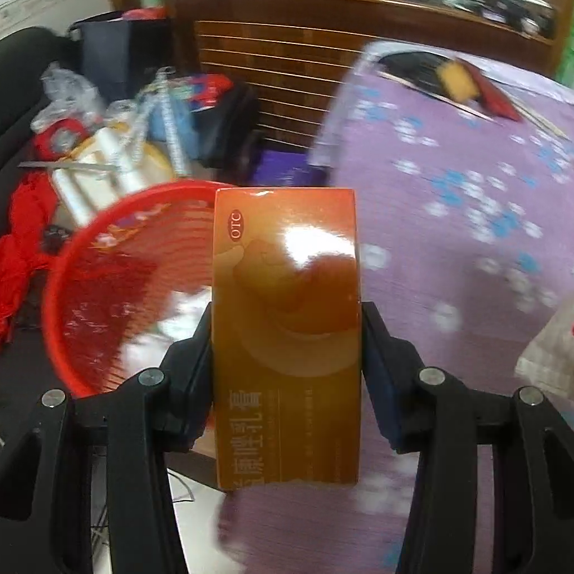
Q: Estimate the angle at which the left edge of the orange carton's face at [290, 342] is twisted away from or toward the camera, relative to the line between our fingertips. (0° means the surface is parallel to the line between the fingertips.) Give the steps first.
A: Normal (right, down, forward): [0.03, -0.12, -0.99]
Line between the fingertips: [1.00, 0.01, 0.00]
Result: Toward the camera by 2 degrees
